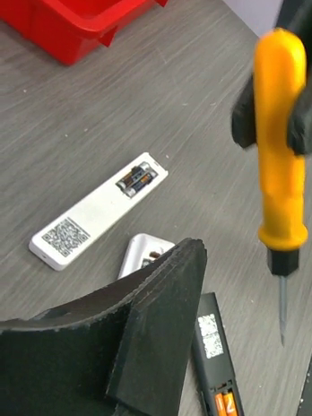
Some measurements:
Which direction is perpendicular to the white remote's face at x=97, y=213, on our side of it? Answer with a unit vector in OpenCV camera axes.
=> (0.37, -0.41, -0.83)
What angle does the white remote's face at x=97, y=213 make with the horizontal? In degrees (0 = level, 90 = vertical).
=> 1 deg
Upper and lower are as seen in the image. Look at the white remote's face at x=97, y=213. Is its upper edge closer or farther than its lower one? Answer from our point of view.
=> farther
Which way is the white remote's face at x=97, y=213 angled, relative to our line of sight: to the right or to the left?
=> right
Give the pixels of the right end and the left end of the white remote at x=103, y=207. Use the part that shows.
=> x=156, y=160 and x=43, y=260
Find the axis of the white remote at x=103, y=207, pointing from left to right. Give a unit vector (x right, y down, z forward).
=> (0.56, -0.62, 0.56)
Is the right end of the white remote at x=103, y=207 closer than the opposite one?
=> no
